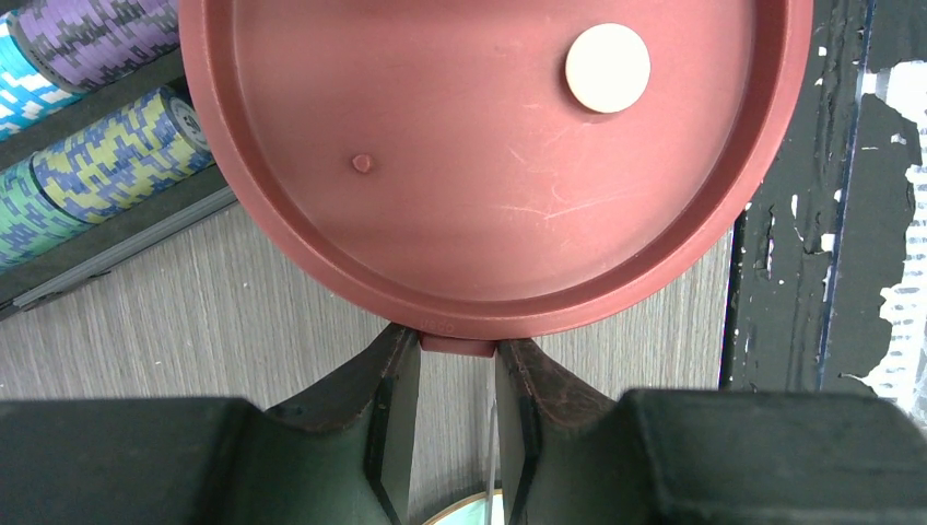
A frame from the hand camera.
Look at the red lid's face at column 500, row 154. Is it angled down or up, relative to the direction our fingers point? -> up
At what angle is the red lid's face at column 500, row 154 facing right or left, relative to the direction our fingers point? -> 0 degrees
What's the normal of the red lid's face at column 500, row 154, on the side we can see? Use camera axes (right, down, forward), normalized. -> (0.01, 0.18, -0.98)
